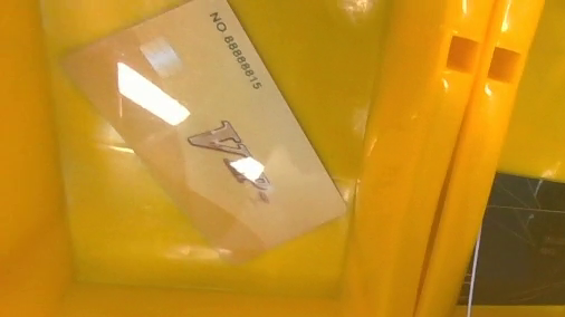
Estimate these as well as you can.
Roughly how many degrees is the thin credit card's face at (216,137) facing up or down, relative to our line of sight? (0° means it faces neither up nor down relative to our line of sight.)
18 degrees down.
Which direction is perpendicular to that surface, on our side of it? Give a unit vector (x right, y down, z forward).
[-0.05, 0.34, -0.94]
